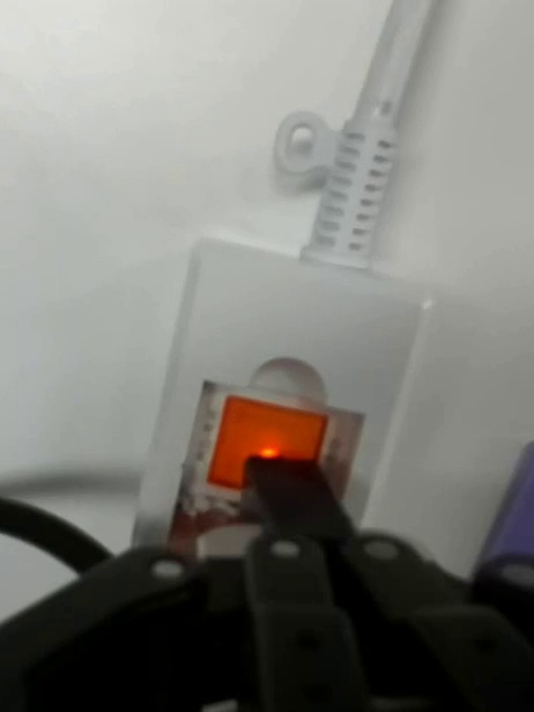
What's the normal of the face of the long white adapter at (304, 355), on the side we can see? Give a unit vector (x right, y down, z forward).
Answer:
(0.05, 0.18, -0.98)
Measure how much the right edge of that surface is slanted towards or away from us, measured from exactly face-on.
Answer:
5° away
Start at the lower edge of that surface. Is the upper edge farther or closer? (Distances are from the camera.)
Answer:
closer
